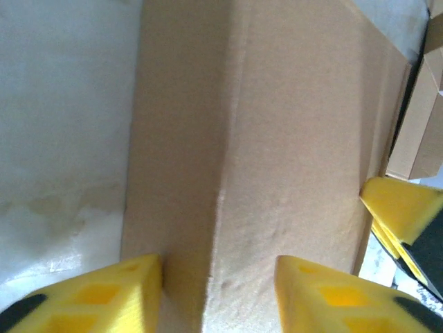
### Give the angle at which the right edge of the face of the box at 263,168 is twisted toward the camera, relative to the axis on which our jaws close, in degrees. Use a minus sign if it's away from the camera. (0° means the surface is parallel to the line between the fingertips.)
-44

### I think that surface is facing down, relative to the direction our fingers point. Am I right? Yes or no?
No

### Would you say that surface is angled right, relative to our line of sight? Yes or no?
Yes

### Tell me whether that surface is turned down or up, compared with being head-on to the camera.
Down

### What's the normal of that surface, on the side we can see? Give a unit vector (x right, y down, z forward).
(0.70, 0.17, -0.70)

